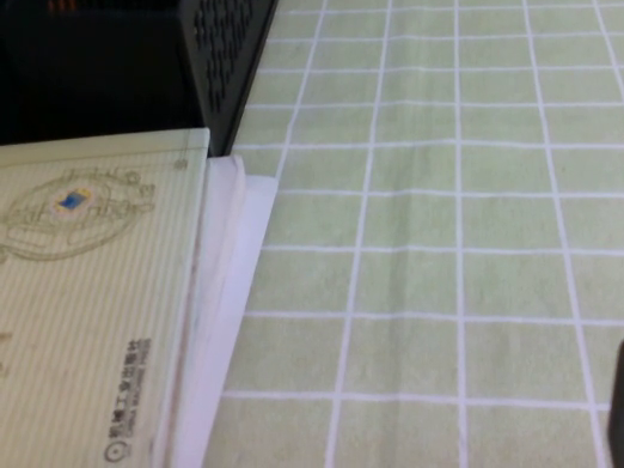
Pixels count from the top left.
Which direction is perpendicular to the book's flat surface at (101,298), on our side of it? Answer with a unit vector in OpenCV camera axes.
[-0.08, -0.71, -0.70]
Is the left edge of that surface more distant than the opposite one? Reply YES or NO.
YES
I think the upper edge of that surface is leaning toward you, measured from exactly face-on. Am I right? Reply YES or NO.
NO
